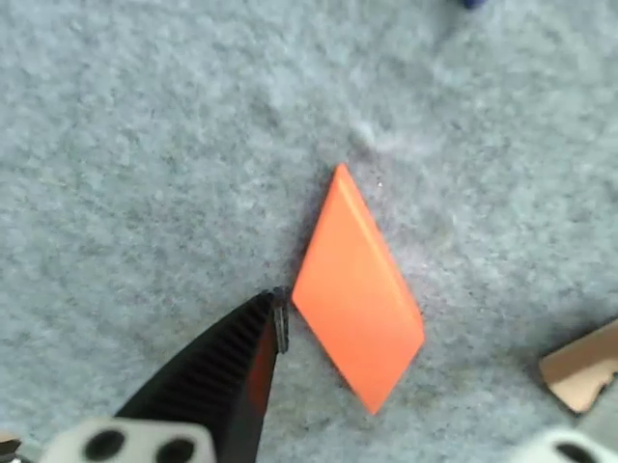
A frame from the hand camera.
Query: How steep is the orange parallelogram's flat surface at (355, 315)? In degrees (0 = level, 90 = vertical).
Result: 3 degrees
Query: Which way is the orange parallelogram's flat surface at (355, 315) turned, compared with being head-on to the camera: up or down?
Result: down
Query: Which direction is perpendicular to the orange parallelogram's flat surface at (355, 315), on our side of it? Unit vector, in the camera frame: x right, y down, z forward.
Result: [-0.07, 0.46, -0.88]
